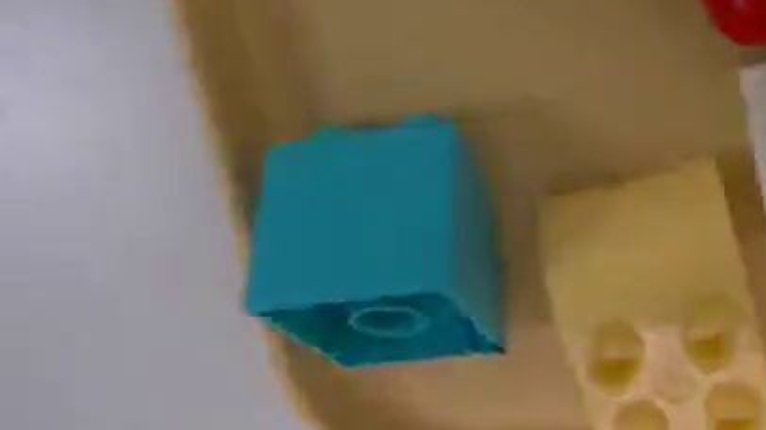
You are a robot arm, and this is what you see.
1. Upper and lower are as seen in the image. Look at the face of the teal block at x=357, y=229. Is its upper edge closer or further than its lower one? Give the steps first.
Normal (right, down, forward): x=-0.39, y=-0.43, z=-0.82
Result: Further.
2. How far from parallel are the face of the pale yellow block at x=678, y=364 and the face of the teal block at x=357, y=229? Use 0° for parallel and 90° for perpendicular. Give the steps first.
Normal (right, down, forward): x=-0.37, y=0.34, z=-0.86
Other normal: x=-0.39, y=-0.43, z=-0.82
Result: 45°.
